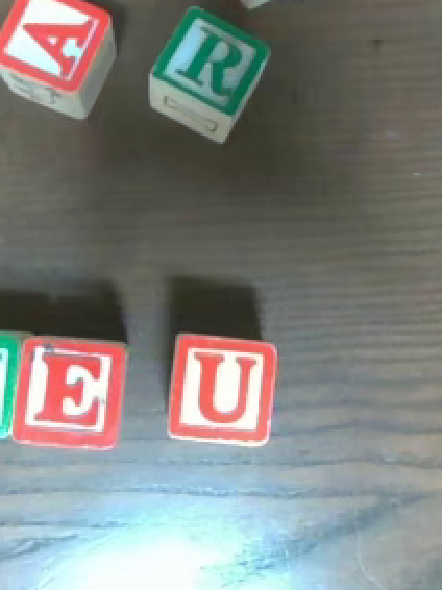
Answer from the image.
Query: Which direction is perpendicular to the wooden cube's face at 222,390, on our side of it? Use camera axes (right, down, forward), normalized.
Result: (0.09, -0.01, -1.00)
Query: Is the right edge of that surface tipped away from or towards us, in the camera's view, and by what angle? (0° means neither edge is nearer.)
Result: away from us by 5 degrees
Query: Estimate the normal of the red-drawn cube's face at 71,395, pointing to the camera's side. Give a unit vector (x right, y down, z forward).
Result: (0.09, -0.04, -1.00)
